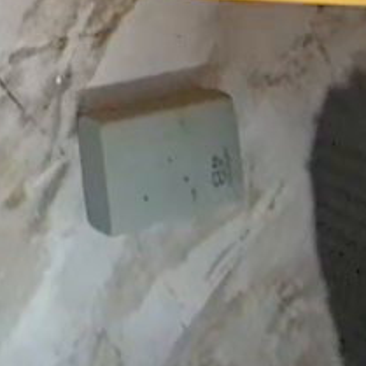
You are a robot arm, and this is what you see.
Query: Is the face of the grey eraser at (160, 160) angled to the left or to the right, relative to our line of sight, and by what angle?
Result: 40° right.
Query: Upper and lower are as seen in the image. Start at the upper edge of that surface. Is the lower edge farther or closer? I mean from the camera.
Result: Farther.
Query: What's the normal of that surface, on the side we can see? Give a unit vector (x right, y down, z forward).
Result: [0.65, 0.16, -0.74]
